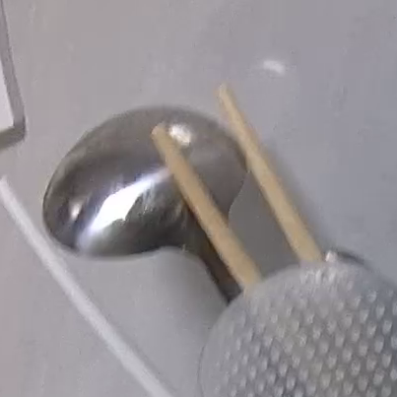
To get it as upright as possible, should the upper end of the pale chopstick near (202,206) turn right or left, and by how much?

Turn it 17 deg right

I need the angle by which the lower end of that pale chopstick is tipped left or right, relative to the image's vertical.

31 deg right

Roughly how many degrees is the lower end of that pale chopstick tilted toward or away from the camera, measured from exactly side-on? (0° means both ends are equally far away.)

7 deg toward

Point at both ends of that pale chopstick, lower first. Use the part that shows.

(252,285) and (156,125)

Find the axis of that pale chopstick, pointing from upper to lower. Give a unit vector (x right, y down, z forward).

[0.55, 0.83, -0.14]

